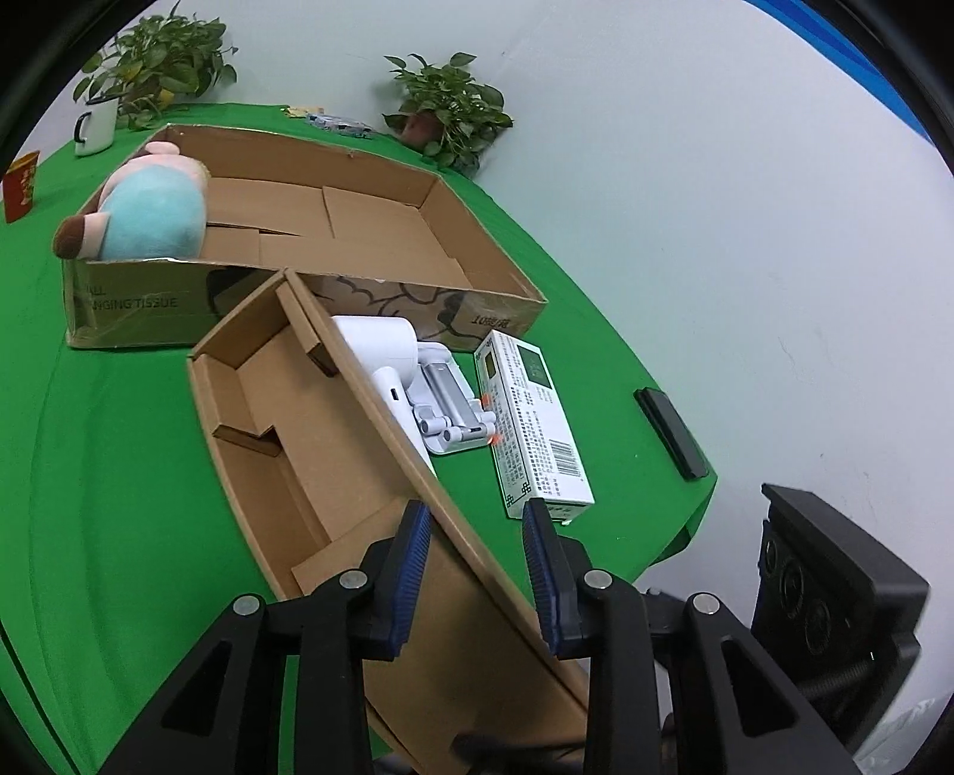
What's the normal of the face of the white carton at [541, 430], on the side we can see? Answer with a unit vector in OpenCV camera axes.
(0.50, -0.63, -0.59)
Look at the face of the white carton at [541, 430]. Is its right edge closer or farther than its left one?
farther
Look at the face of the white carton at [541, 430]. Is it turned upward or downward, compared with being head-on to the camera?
upward
